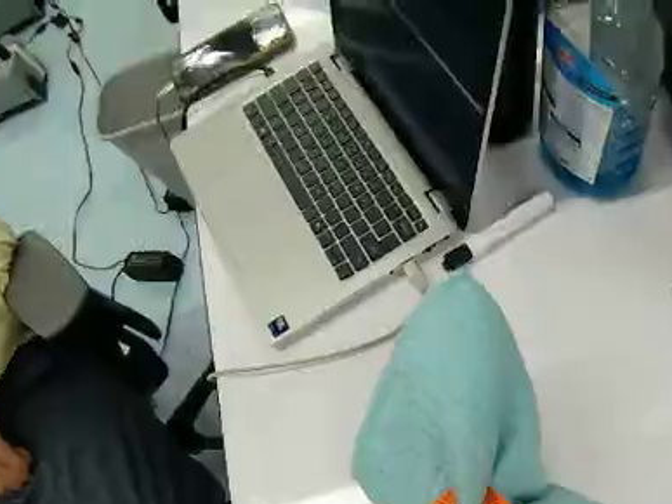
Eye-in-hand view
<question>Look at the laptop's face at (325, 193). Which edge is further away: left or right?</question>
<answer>the left edge</answer>
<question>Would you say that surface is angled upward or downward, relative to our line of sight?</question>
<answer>upward</answer>
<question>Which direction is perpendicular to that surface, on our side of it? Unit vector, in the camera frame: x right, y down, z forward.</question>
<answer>x=-0.39, y=-0.56, z=-0.73</answer>
